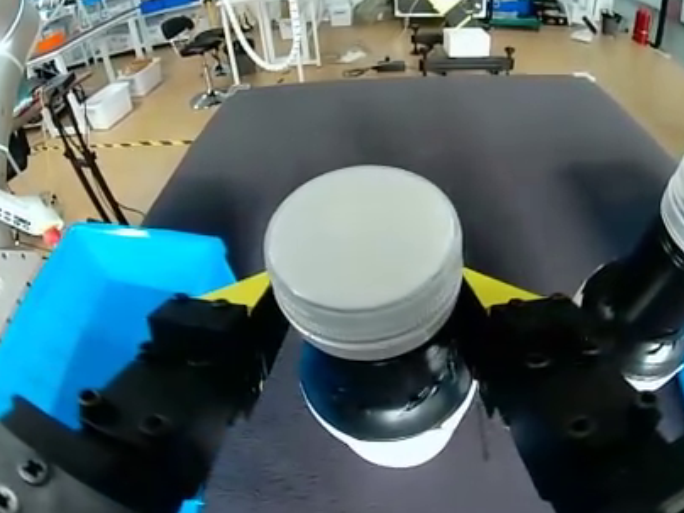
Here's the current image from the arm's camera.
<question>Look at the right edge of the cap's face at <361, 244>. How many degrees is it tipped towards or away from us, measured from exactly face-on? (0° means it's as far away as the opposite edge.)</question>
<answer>4° towards us</answer>
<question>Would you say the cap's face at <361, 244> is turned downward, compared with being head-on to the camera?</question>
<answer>no</answer>
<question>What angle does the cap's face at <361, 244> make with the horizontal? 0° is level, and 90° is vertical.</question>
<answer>8°</answer>
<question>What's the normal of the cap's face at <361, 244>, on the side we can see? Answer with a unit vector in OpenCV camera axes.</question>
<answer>(-0.10, -0.51, -0.86)</answer>
